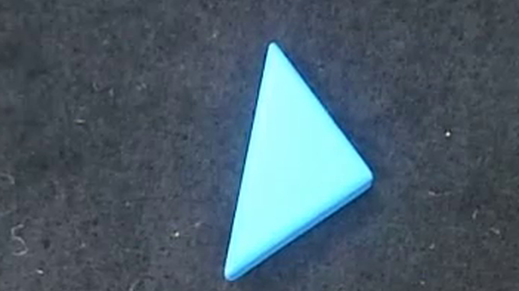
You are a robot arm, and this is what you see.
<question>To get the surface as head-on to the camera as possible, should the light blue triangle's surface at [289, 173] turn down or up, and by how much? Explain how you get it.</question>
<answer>Normal (right, down, forward): (-0.10, -0.27, -0.96)
Result: turn it down by 13 degrees</answer>
